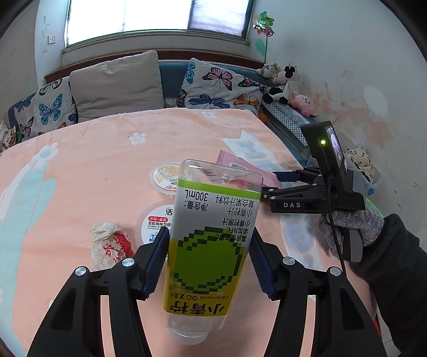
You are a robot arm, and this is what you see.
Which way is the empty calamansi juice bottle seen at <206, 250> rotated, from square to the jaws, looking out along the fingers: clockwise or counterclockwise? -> Clockwise
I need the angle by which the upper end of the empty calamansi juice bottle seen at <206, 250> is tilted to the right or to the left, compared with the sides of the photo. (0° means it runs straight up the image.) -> To the right by 11 degrees
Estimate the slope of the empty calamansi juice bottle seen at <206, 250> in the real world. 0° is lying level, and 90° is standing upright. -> 47 degrees
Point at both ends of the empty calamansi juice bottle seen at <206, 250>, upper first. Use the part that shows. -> <222, 164> and <189, 334>
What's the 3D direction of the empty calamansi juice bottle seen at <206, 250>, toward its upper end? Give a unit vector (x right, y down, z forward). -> x=0.16, y=-0.99, z=-0.05
